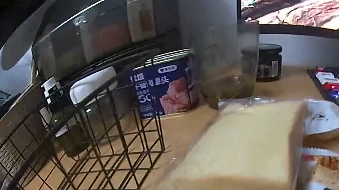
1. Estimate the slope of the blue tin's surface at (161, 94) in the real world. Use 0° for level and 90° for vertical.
89 degrees.
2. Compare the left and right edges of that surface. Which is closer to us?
Right.
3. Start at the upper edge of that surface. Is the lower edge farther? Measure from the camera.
Yep.
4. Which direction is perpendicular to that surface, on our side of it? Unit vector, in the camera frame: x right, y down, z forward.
[-0.32, 0.43, -0.84]
